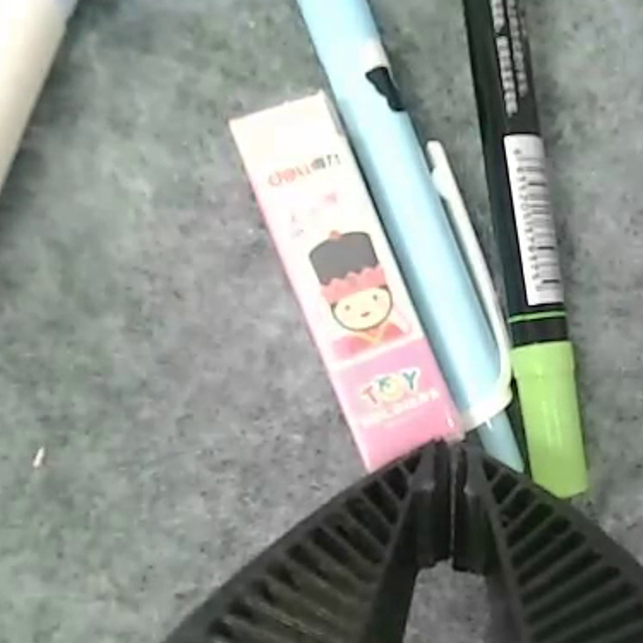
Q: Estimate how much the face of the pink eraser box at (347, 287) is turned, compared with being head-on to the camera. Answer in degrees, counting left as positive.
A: 5
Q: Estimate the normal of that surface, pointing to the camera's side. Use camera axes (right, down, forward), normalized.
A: [-0.11, -0.09, -0.99]
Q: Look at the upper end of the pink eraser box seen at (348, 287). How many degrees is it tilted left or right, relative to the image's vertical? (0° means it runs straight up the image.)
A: Left by 22 deg
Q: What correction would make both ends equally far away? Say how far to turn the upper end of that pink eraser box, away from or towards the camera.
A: Turn it towards the camera by 9 deg
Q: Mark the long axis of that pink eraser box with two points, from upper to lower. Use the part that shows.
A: (274, 106) and (416, 455)
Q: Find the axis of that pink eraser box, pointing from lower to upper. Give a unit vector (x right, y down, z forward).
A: [-0.36, -0.92, 0.13]
